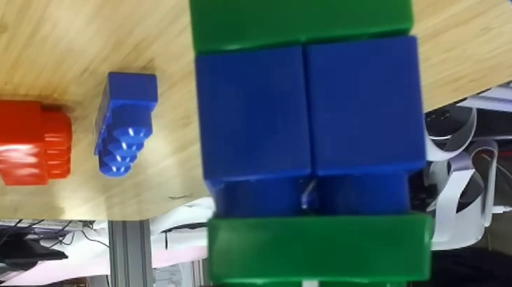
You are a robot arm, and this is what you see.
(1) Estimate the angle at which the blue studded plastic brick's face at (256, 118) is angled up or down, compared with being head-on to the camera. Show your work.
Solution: Normal (right, down, forward): x=-0.02, y=-0.12, z=-0.99
Result: 10 degrees up
